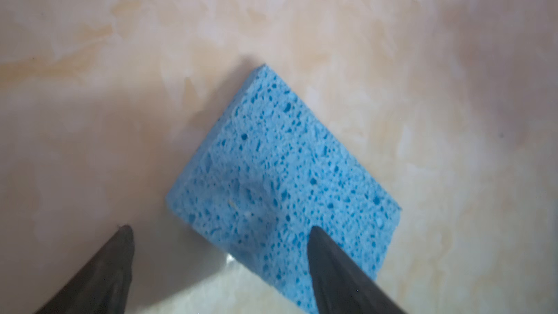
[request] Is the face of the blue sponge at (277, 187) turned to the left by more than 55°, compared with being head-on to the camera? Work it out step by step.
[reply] Normal (right, down, forward): x=0.56, y=0.11, z=-0.82
Result: No
